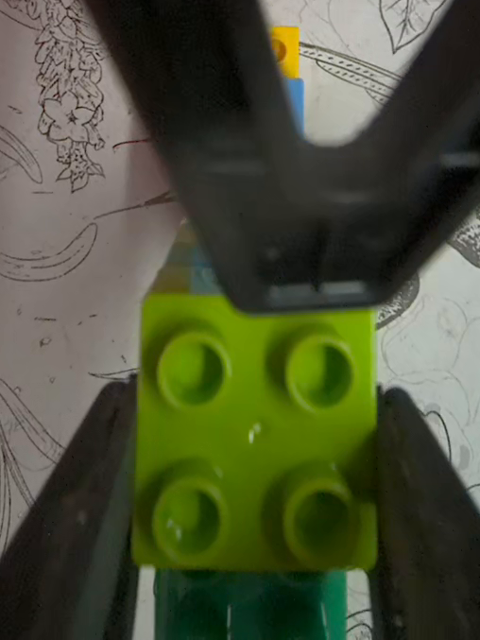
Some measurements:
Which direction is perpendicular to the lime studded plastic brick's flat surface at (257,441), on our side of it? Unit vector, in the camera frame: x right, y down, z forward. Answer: x=-0.01, y=0.24, z=-0.97
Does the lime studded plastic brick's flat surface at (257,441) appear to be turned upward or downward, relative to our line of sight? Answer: Down.
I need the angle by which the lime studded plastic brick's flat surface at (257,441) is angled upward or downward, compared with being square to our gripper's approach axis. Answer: 34° up.
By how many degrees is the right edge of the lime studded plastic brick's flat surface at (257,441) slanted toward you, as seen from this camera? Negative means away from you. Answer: -1
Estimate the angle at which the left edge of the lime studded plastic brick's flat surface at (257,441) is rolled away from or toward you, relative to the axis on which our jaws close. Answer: 1° toward.
